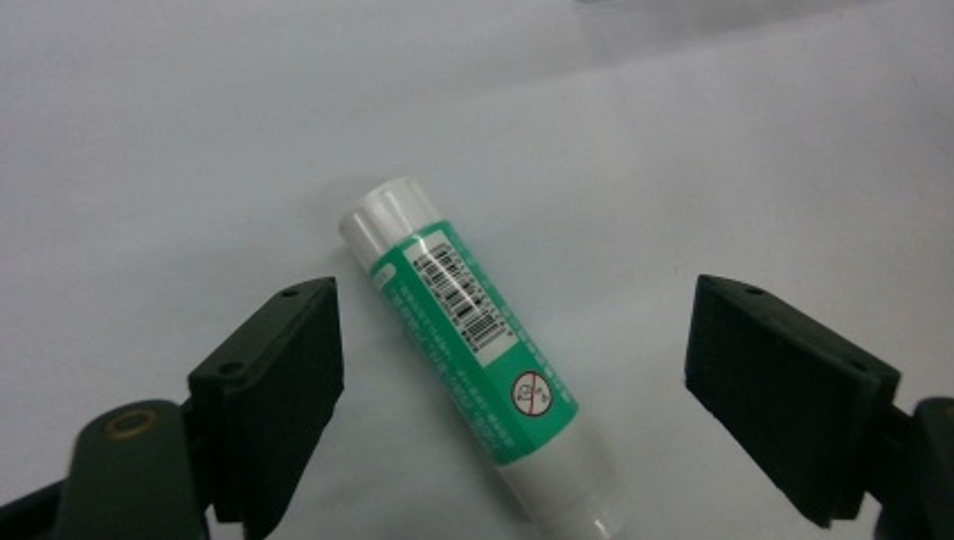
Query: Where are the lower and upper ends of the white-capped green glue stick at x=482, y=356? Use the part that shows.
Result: x=609, y=539 and x=370, y=192
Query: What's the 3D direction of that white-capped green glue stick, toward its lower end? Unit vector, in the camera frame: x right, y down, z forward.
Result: [0.57, 0.82, -0.09]
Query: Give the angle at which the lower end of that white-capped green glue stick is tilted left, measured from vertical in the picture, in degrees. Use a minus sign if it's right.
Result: -35
